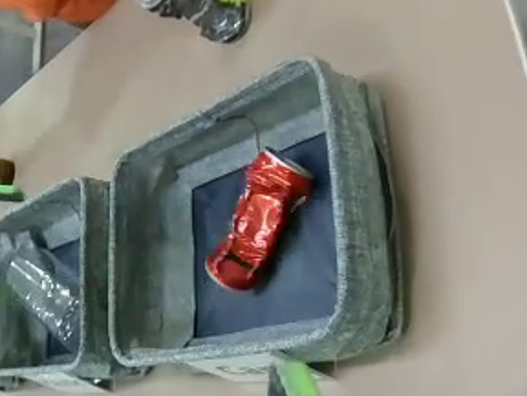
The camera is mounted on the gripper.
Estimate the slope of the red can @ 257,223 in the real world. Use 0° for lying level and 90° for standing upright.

3°

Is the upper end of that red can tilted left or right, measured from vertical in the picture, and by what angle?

Right by 25°

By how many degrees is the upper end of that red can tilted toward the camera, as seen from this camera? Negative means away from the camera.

17

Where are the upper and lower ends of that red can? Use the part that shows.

286,159 and 226,287

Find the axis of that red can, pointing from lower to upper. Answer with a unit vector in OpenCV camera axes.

x=0.41, y=-0.88, z=-0.24

